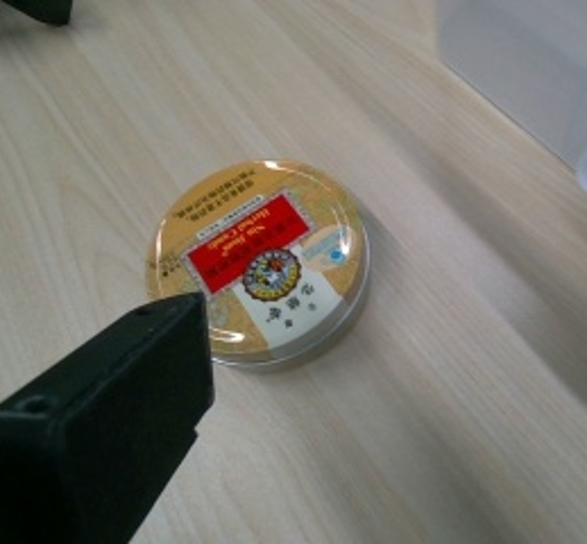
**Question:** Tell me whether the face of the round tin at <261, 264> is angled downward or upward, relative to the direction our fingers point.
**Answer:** Up.

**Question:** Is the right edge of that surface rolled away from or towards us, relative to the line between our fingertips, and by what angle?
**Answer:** Towards by 4°.

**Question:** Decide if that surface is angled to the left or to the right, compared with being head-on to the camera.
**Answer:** Left.

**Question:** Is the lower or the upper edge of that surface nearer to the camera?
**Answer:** Lower.

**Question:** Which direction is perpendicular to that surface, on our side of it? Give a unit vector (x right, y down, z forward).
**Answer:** (-0.25, -0.43, -0.87)

